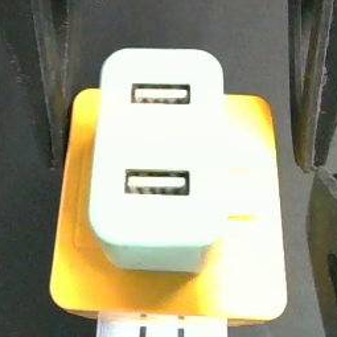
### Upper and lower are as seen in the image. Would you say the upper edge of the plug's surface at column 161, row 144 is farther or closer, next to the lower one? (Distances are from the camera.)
Farther.

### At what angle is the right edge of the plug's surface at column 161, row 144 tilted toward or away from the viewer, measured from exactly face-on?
2° toward the viewer.

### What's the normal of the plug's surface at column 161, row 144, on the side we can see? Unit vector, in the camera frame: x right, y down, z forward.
[-0.02, -0.20, -0.98]

